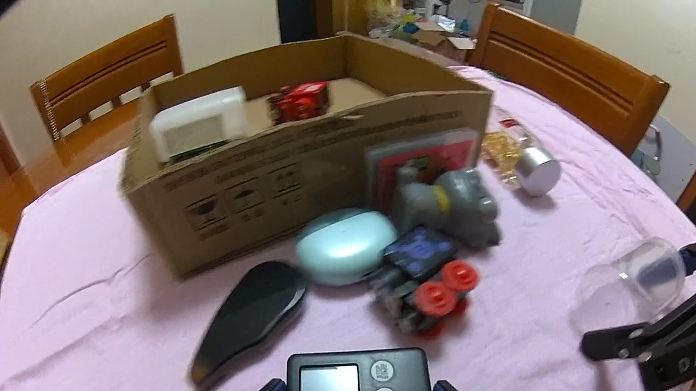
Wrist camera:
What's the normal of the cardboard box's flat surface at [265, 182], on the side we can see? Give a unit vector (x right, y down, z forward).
(0.45, 0.54, -0.71)
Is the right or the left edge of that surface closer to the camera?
Left
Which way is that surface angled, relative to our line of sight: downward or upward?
Down
